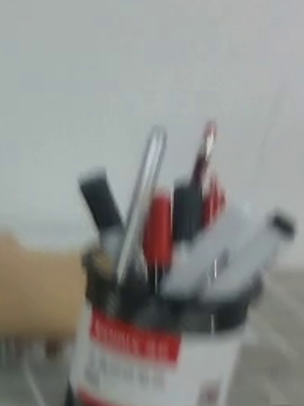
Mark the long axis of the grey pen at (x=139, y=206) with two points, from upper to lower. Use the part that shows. (x=159, y=127) and (x=120, y=283)
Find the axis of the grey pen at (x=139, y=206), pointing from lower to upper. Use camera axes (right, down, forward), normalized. x=0.22, y=-0.97, z=0.10
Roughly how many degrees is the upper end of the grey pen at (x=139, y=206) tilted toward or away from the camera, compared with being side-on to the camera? 6 degrees away
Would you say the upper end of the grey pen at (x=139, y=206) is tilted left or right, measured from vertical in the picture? Right
